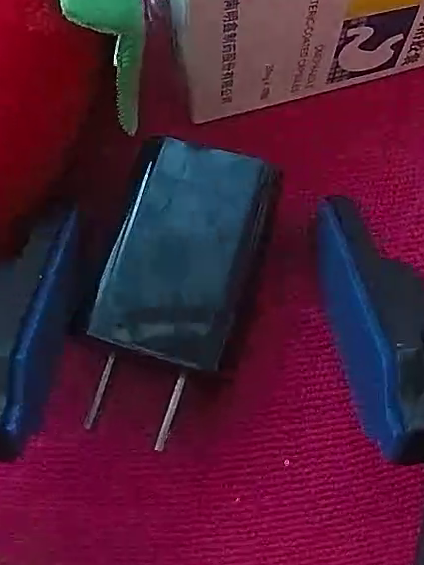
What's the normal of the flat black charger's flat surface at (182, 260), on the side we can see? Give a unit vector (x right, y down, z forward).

[0.01, -0.26, -0.97]

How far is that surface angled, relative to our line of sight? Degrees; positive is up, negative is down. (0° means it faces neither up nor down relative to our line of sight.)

17

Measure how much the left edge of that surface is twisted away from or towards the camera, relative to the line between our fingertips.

1 degree away from the camera.

